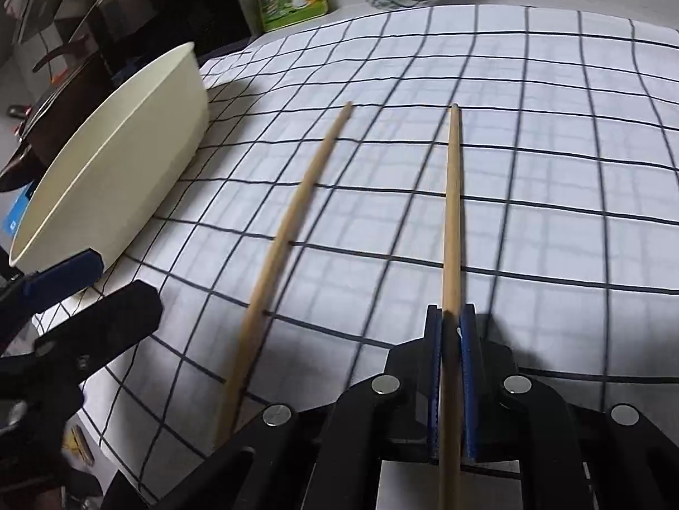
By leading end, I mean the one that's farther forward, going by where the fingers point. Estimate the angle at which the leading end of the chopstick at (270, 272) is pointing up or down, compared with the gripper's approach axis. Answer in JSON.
{"direction": "up", "degrees": 41}
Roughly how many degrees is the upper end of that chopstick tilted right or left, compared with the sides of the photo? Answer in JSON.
{"direction": "right", "degrees": 20}
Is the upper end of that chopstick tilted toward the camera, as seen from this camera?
No.
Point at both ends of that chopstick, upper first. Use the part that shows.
(350, 103) and (222, 450)
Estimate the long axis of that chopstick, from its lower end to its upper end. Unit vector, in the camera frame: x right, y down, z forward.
(0.27, -0.85, 0.45)
